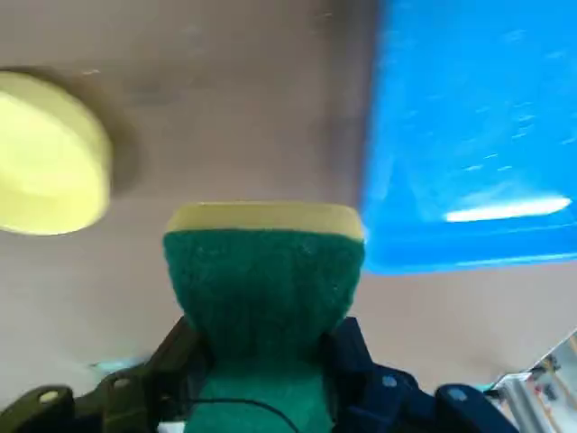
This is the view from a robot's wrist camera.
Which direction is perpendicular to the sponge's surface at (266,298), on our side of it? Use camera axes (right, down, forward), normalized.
(0.02, 0.42, -0.91)
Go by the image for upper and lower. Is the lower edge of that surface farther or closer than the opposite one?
Farther
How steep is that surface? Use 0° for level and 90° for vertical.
20°
